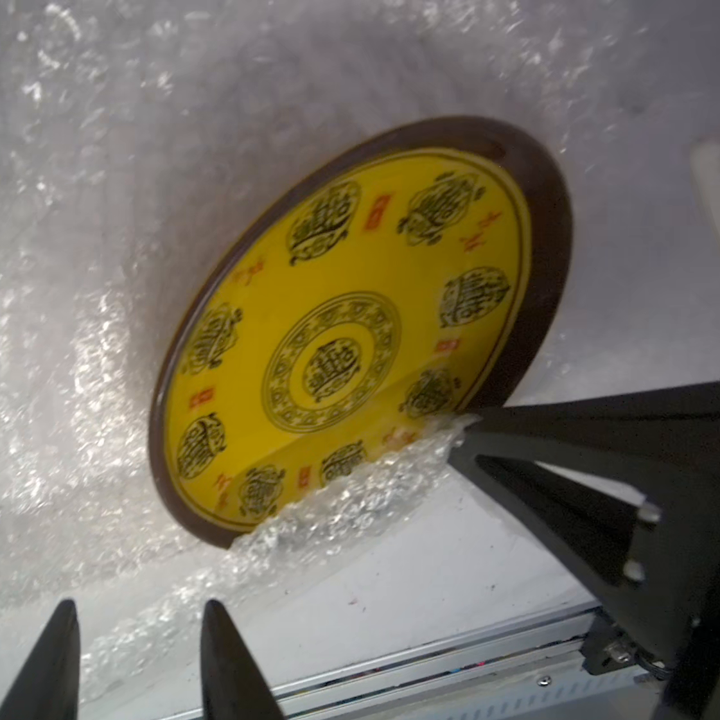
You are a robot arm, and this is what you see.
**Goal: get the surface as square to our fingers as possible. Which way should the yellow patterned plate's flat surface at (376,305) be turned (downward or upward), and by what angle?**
turn it up by 6°

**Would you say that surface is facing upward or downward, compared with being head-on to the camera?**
down

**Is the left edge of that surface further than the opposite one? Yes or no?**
no

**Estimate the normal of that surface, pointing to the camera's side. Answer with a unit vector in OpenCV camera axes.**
x=0.52, y=0.50, z=-0.69

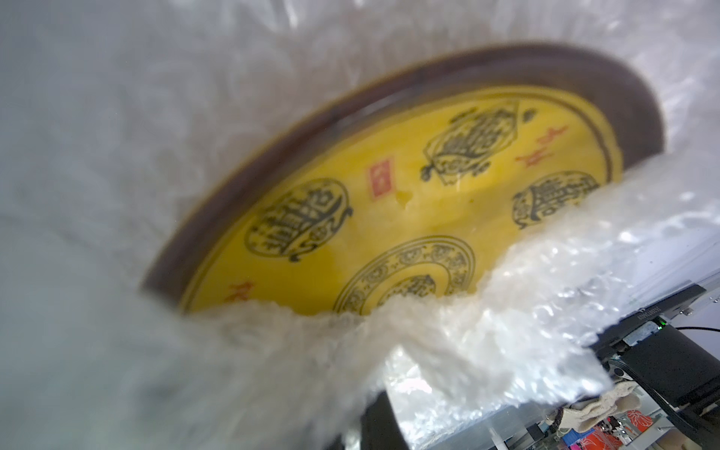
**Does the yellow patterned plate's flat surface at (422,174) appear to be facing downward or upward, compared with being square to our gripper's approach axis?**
down

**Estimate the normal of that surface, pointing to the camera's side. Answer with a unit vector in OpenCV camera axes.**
x=0.25, y=0.65, z=-0.72

